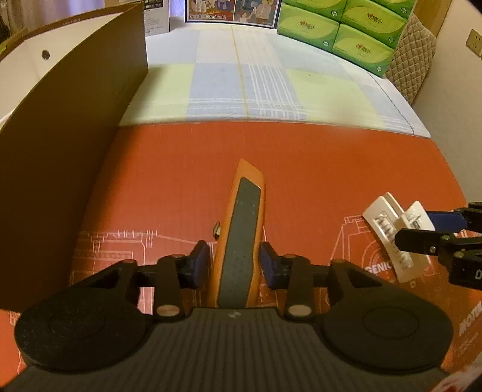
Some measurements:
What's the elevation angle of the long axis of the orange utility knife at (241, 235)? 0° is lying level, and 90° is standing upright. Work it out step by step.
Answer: Ends: upper (250, 160); lower (231, 309)
Axis, lower to upper (right, down, forward): x=0.11, y=-0.78, z=0.62
Up: x=0.12, y=-0.48, z=-0.87
Result: 8 degrees
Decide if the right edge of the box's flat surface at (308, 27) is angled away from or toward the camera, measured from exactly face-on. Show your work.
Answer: Normal (right, down, forward): x=-0.43, y=0.76, z=-0.48
Result: toward
